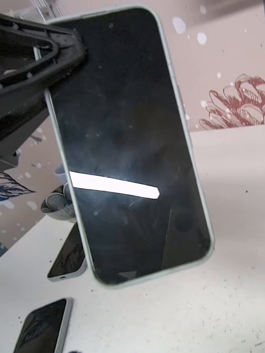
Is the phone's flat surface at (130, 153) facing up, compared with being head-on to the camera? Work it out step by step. Normal (right, down, forward): x=-0.24, y=-0.14, z=-0.96
Result: Yes
